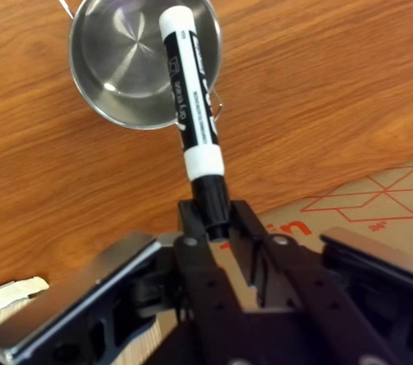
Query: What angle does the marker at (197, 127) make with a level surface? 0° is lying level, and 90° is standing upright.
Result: 42 degrees
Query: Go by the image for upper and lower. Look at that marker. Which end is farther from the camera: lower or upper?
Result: the upper end
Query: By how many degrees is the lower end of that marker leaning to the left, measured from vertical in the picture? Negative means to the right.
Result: -11
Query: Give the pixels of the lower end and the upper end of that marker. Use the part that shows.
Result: (220, 239) and (173, 6)
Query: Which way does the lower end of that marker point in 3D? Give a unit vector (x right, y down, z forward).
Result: [0.19, 0.96, -0.22]
